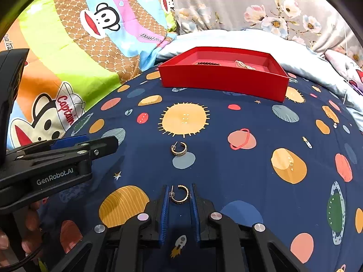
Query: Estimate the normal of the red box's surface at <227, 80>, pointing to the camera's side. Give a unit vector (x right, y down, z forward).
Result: [-0.38, 0.71, -0.60]
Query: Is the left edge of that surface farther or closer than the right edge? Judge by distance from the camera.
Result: Farther.
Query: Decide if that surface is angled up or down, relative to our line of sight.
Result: Down.
